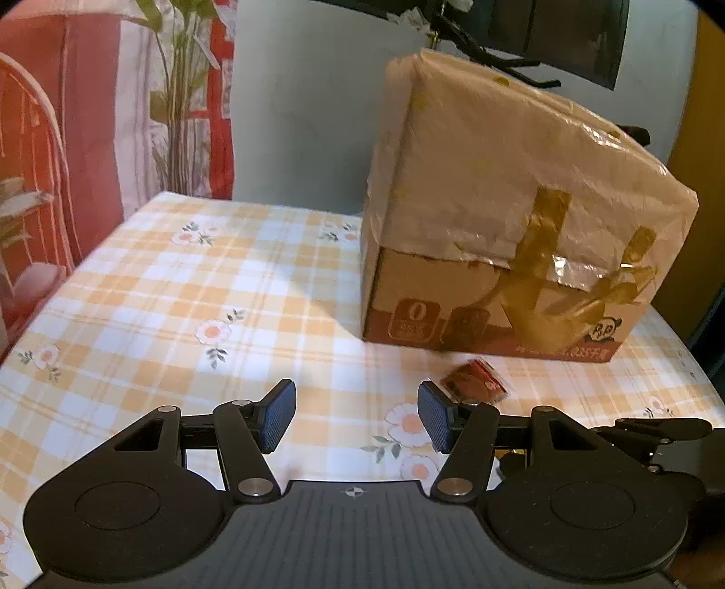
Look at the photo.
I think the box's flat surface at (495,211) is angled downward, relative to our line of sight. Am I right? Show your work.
Normal (right, down, forward): x=-0.03, y=0.61, z=-0.80
Result: yep
